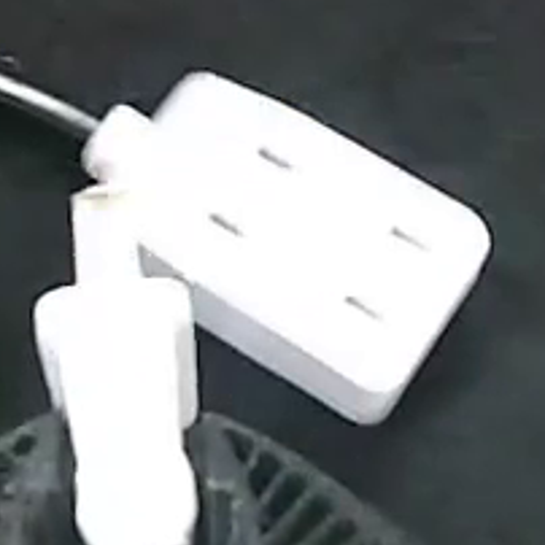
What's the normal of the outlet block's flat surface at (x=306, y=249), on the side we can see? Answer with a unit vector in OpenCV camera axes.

(-0.01, -0.25, -0.97)

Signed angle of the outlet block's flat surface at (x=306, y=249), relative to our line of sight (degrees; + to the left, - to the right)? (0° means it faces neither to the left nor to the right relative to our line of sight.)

-1

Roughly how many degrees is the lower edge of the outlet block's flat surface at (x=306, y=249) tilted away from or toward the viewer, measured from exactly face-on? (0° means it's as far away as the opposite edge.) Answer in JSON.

{"direction": "toward", "degrees": 15}

